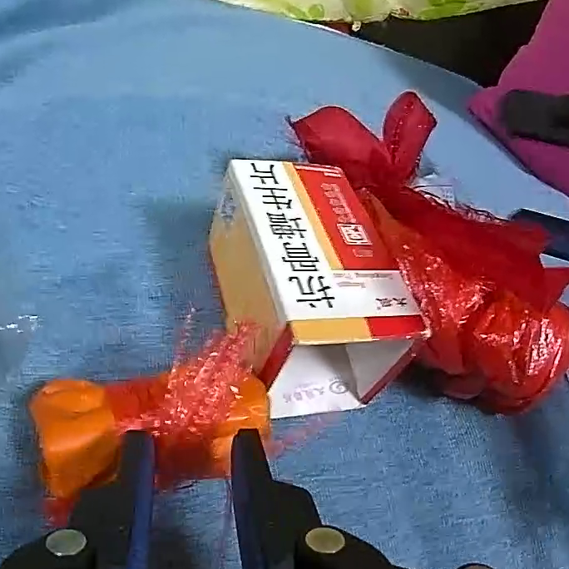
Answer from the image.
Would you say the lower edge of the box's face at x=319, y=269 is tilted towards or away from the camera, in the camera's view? towards
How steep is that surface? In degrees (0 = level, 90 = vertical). 5 degrees
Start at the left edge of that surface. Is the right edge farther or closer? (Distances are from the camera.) farther
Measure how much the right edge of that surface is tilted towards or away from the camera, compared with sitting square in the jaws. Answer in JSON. {"direction": "away", "degrees": 7}
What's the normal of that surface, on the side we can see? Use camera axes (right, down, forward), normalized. (0.28, -0.64, -0.71)
